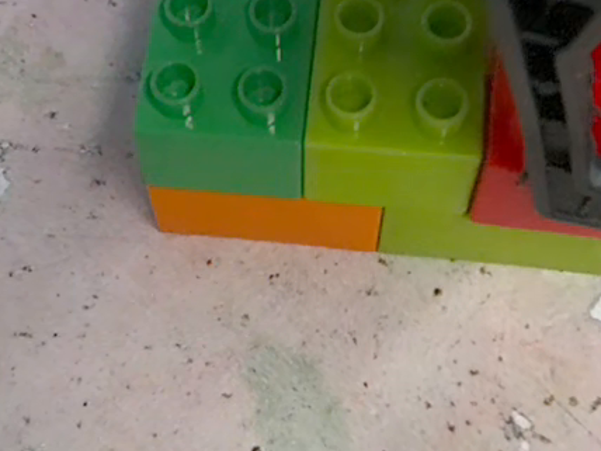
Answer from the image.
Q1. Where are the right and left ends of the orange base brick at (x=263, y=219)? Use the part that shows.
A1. (x=379, y=231) and (x=148, y=208)

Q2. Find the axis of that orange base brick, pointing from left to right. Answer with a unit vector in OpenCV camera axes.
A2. [0.99, 0.09, -0.04]

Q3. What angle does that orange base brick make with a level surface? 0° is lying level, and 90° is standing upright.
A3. 1°.

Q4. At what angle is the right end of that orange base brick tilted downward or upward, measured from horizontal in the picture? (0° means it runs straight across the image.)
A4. 6° down.

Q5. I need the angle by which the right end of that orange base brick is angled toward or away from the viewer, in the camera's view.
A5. 5° toward.

